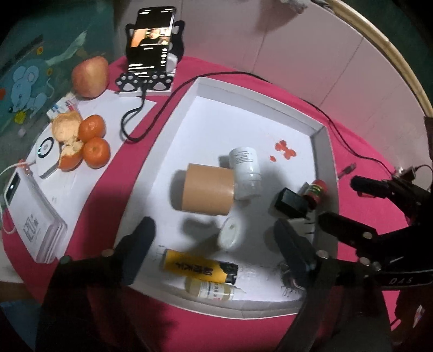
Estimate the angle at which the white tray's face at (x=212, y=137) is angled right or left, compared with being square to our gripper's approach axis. 11 degrees right.
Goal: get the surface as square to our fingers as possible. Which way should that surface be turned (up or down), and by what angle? Turn it 40 degrees down.
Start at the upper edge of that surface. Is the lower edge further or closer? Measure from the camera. Closer.
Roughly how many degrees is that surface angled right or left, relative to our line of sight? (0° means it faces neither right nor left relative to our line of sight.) 11 degrees right.
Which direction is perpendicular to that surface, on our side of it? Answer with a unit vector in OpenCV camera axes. (0.18, -0.42, -0.89)
